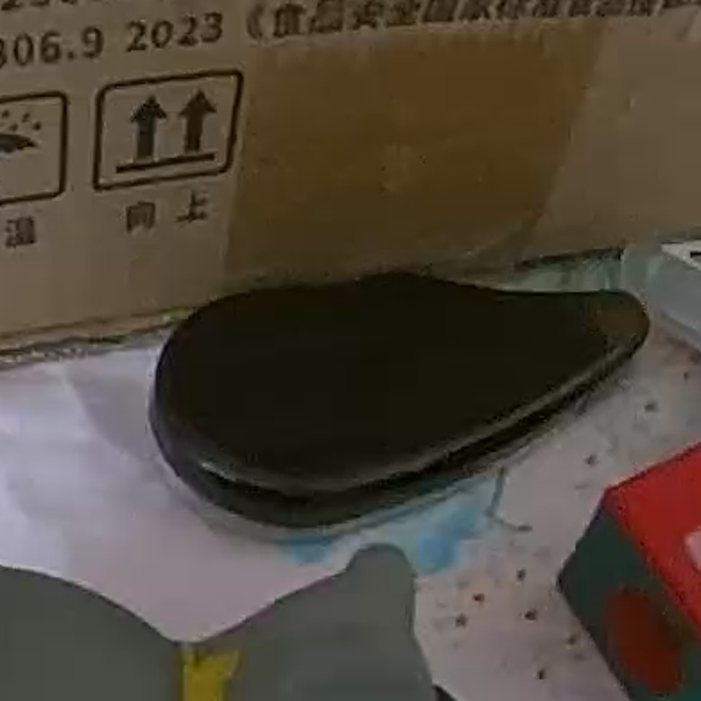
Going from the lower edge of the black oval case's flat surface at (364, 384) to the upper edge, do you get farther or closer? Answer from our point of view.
Farther
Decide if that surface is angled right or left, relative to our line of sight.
Right
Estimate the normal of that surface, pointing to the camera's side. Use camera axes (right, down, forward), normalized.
(0.24, -0.62, -0.74)
